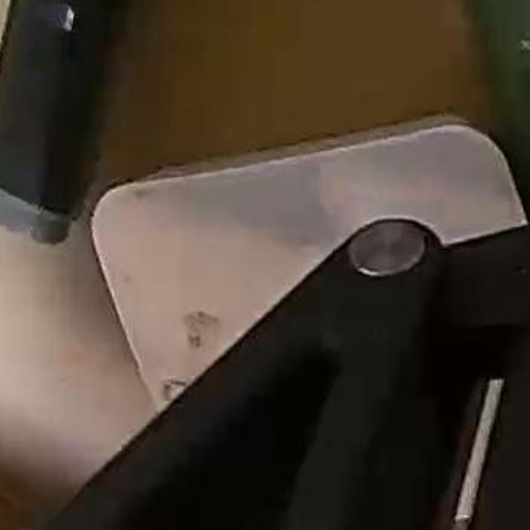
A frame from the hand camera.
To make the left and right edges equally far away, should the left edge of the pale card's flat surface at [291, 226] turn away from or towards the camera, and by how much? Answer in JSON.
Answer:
{"turn": "towards", "degrees": 7}
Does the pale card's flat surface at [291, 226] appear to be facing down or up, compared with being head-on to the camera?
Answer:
Down
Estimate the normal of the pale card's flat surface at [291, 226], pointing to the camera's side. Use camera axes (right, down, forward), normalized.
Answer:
(-0.15, 0.21, -0.97)
